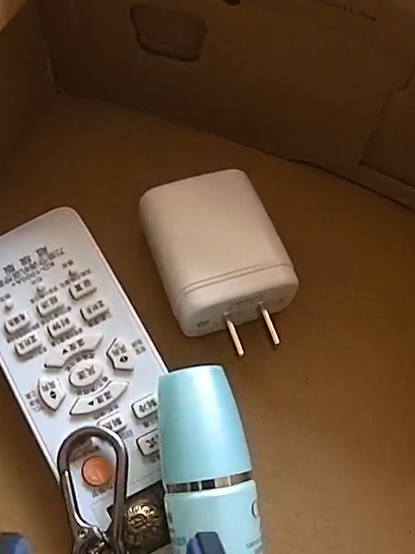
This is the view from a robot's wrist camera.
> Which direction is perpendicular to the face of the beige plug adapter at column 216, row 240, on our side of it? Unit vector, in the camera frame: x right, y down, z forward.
[0.06, -0.44, -0.90]
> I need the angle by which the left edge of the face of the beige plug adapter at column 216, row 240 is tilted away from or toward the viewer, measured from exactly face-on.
Toward by 5°
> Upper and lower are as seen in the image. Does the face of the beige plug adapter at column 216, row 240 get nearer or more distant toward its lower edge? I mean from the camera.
Nearer
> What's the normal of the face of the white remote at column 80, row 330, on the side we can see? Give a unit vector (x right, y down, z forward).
[0.12, -0.37, -0.92]
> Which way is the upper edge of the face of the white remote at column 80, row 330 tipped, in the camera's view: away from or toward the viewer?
Away
